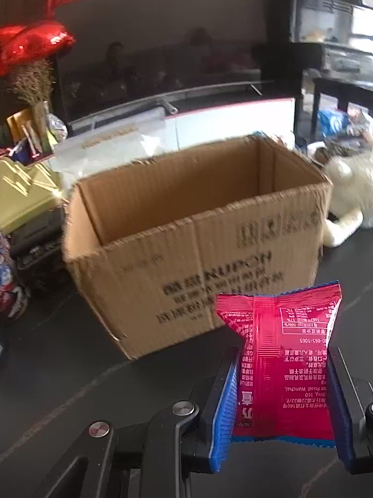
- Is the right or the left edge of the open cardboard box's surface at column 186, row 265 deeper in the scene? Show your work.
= Normal (right, down, forward): [0.26, 0.61, -0.75]
Result: the right edge
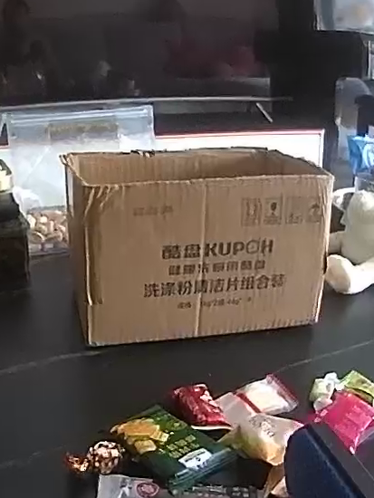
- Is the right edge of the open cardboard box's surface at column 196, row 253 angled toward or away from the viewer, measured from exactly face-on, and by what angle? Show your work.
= Normal (right, down, forward): [0.27, 0.37, -0.89]
Result: 18 deg away from the viewer
